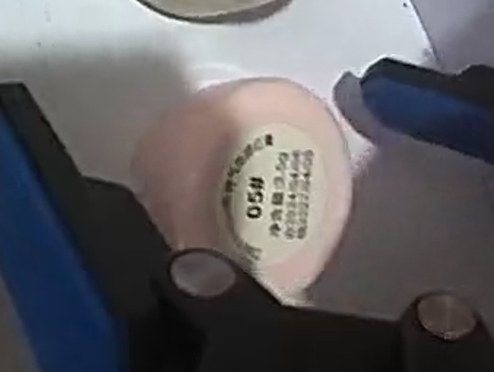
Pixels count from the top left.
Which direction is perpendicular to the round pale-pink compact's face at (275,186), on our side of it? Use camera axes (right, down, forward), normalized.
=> [0.57, 0.03, -0.82]
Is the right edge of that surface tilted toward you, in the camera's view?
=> No.
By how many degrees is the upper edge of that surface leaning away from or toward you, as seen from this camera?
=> 2 degrees toward me.
